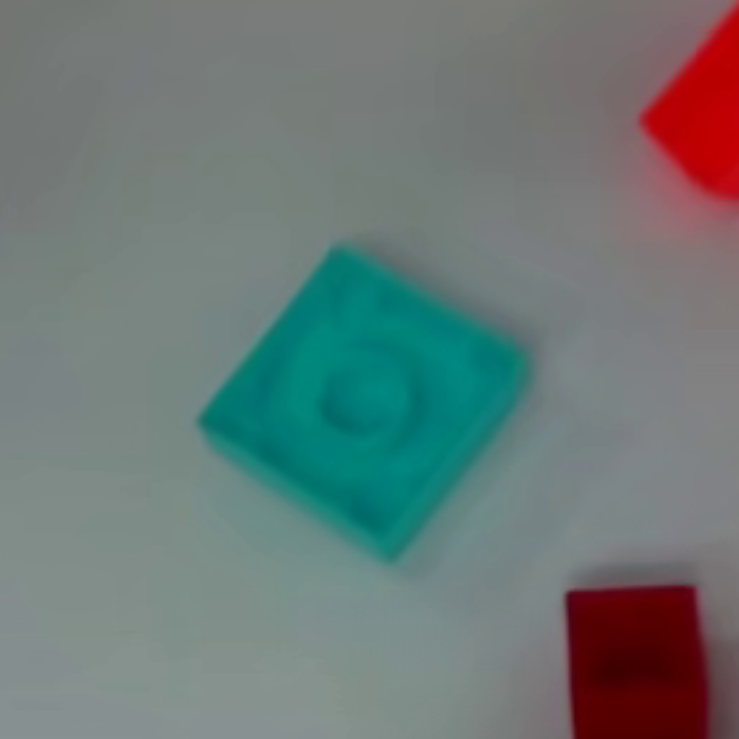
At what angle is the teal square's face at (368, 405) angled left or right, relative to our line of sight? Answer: 6 degrees left
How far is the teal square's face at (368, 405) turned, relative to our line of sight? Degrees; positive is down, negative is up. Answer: -22
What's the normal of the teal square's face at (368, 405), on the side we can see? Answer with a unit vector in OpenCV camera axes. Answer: x=-0.10, y=-0.40, z=-0.91
